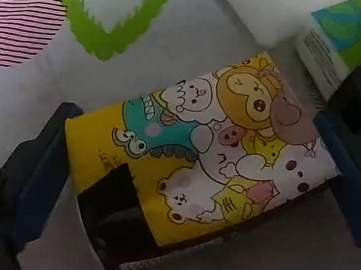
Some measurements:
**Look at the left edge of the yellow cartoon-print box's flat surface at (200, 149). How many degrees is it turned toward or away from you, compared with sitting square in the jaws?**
Toward me by 1°

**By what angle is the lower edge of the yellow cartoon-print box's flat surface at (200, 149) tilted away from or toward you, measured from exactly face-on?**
Toward me by 12°

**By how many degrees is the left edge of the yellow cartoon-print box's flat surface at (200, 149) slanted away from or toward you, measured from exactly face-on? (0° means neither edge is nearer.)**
Toward me by 3°

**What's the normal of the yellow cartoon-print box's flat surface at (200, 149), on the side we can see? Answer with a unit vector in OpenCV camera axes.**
[-0.01, -0.25, -0.97]

